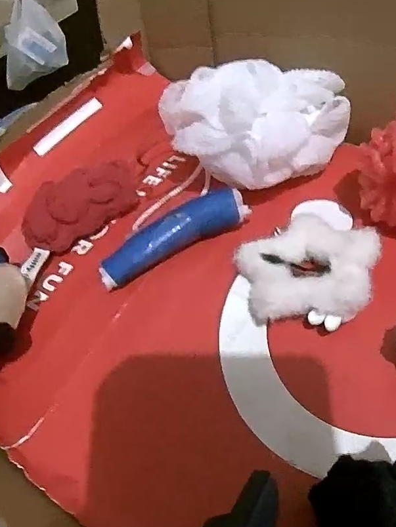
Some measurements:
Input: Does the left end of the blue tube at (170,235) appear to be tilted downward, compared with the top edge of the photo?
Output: Yes.
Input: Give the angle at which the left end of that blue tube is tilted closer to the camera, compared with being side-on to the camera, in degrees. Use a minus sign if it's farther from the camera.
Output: 1
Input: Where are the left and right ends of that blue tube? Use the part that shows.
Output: (101,279) and (243,197)
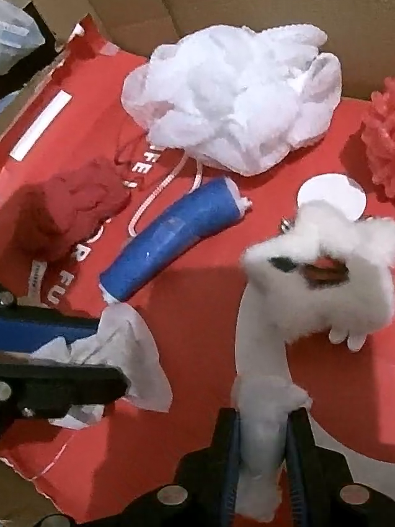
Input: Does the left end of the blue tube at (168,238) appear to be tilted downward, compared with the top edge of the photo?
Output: Yes.
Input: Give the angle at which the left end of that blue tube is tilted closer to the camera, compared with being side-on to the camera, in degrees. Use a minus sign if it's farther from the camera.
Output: -7
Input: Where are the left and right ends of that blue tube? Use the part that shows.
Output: (103,293) and (236,186)
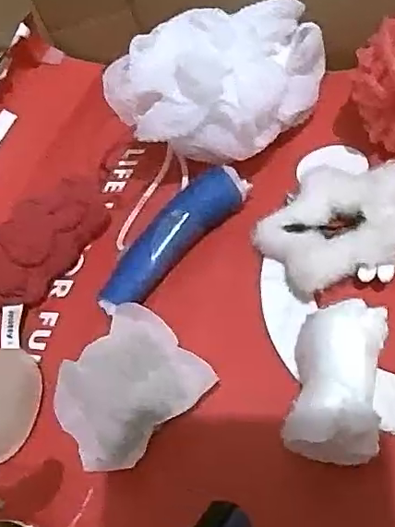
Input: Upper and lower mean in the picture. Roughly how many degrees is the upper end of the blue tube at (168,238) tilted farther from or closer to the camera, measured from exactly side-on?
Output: Farther from the camera by 7°.
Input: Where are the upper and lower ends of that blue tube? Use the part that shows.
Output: (235,170) and (105,310)
